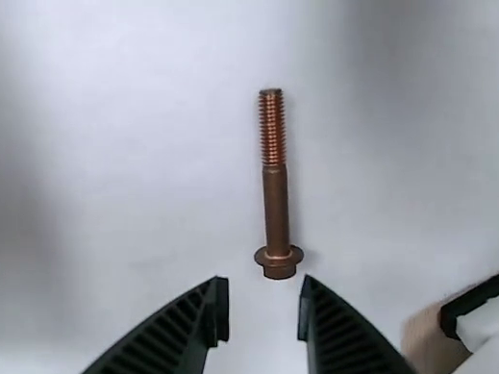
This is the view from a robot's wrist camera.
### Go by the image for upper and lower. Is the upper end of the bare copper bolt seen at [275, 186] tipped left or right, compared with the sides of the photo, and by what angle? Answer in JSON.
{"direction": "left", "degrees": 3}

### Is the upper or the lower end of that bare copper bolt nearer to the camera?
the upper end

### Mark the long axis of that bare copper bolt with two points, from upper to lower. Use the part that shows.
[270, 88] and [280, 279]

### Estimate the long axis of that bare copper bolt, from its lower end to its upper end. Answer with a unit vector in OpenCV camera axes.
[-0.07, -0.95, -0.30]

